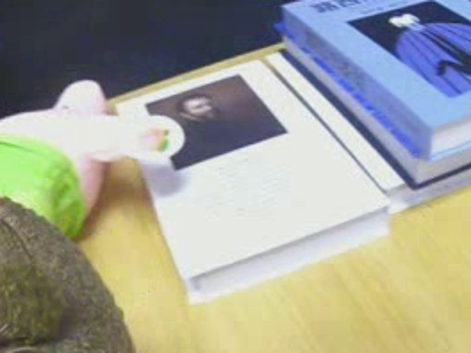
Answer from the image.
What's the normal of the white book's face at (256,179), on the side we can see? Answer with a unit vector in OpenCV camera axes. x=-0.15, y=-0.74, z=-0.66
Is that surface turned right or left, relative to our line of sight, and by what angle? left by 11°
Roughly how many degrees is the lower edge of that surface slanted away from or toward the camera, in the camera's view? toward the camera by 48°
